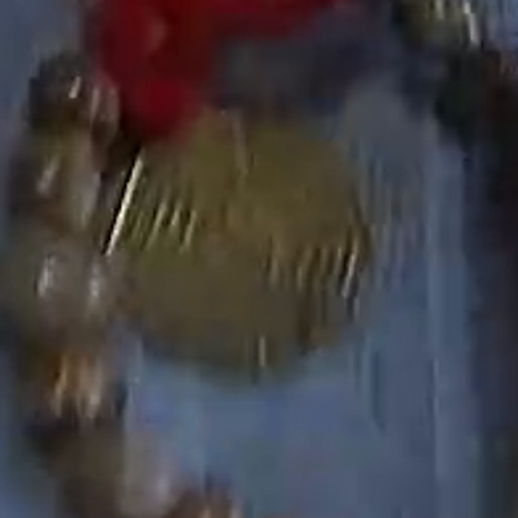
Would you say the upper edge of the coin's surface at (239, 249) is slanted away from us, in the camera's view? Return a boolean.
true

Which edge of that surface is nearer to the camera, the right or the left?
left

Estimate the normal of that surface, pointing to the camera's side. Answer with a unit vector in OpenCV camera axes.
[0.26, -0.19, -0.95]

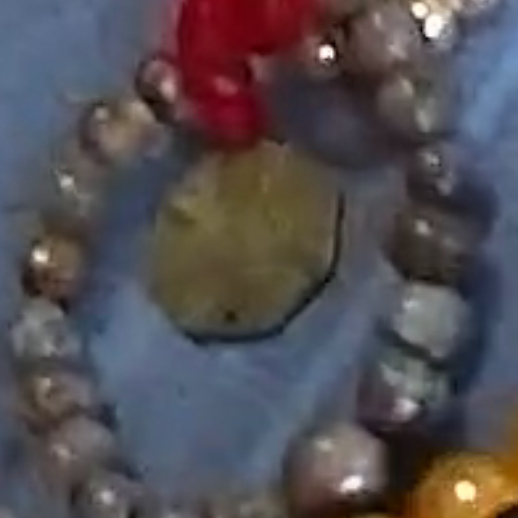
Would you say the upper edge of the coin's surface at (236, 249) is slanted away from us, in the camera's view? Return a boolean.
true

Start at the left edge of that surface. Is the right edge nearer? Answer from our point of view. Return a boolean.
true

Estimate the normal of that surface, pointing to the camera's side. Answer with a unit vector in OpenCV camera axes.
[-0.41, -0.46, -0.79]

